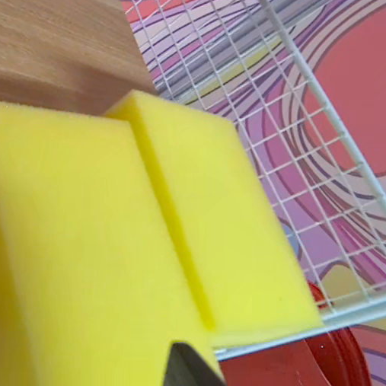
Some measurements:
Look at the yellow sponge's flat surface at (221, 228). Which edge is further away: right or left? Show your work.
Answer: Normal (right, down, forward): (0.76, -0.43, -0.49)
Result: right
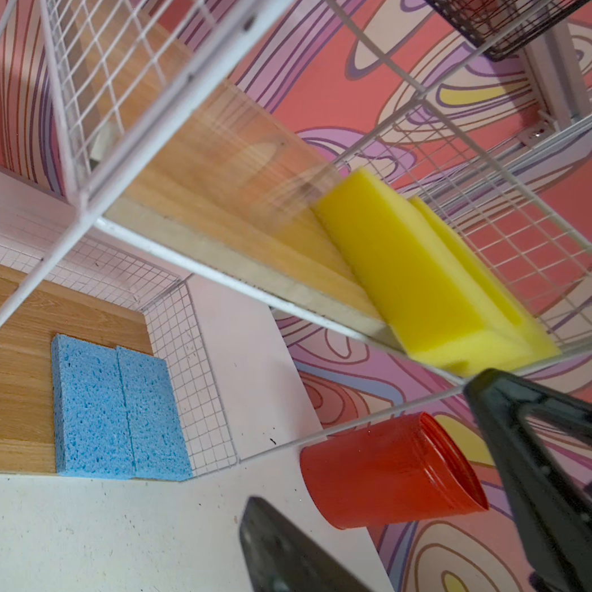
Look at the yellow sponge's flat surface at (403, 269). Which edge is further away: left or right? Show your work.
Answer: Normal (right, down, forward): (-0.45, -0.23, -0.86)
Result: left
